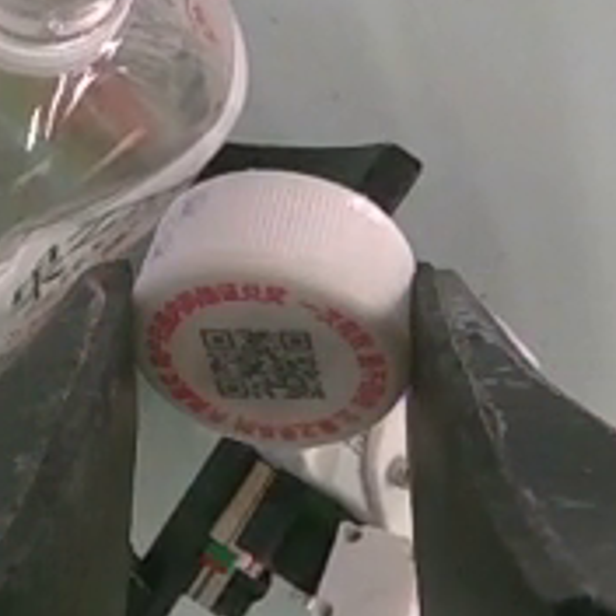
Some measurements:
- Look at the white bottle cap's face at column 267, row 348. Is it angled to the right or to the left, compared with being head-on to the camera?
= Left
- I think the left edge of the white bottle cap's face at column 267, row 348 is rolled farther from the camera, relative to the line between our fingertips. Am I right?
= Yes
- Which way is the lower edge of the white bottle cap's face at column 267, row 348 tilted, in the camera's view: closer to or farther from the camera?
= Farther
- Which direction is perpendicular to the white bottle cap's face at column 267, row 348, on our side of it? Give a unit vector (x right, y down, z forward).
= x=-0.15, y=0.74, z=-0.66
